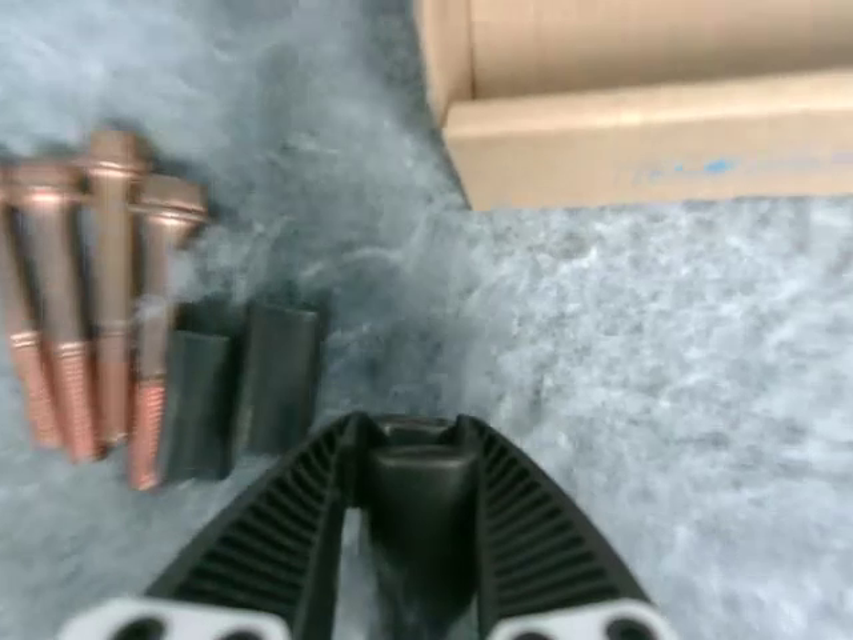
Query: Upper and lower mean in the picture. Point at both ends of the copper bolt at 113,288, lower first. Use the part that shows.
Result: 113,443 and 113,130
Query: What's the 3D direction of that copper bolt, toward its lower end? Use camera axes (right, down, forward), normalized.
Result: [-0.04, 1.00, 0.08]
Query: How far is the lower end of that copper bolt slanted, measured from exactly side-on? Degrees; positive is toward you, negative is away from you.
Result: -3
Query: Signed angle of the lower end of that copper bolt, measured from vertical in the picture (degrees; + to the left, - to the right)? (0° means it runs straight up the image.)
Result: 0
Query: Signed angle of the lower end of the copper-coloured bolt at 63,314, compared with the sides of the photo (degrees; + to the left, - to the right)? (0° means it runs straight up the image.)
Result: -8
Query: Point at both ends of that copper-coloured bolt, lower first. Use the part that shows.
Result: 84,461 and 42,161
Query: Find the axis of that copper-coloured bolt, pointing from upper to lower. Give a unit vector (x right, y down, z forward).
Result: [0.11, 0.99, 0.05]
